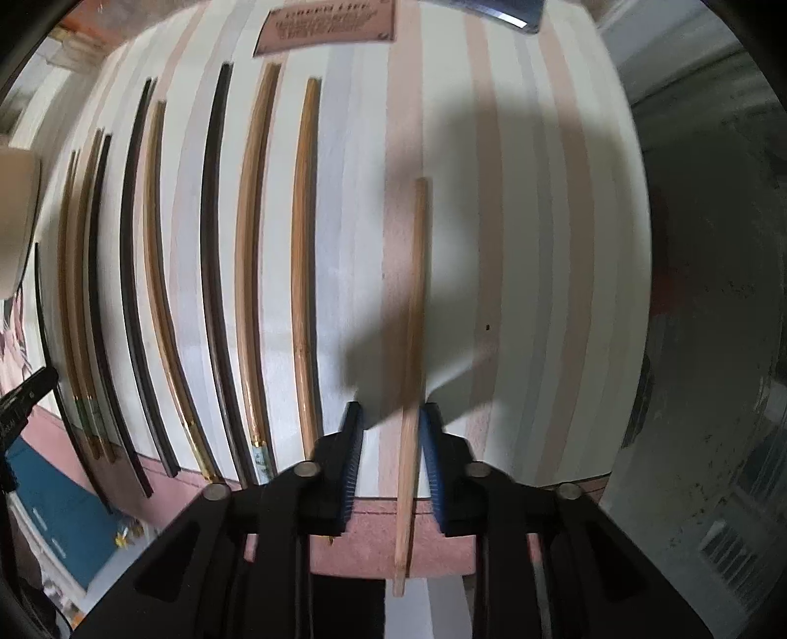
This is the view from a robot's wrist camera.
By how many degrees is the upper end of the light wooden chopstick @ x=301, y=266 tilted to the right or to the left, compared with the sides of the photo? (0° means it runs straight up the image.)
0°
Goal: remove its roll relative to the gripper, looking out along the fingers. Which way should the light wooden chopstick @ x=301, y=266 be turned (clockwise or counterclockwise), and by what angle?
0°
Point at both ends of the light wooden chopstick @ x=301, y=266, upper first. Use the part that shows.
x=315, y=77 and x=313, y=458
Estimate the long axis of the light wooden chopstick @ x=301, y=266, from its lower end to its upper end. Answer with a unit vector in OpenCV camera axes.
(0.00, -0.99, -0.11)
